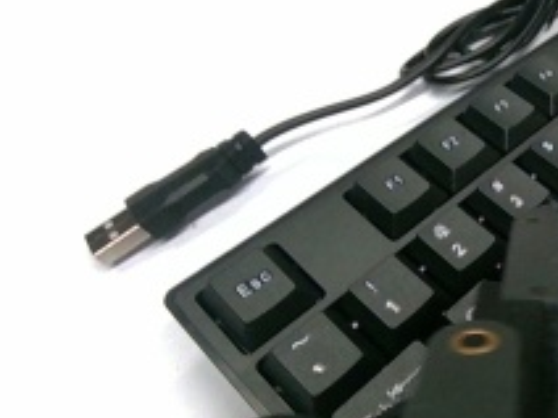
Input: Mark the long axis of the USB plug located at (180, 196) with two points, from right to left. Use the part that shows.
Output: (255, 144) and (95, 255)
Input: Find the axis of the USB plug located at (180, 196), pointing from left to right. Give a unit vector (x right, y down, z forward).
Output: x=0.76, y=-0.64, z=0.09
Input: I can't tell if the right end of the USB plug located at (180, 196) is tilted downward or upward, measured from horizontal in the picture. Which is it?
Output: Up
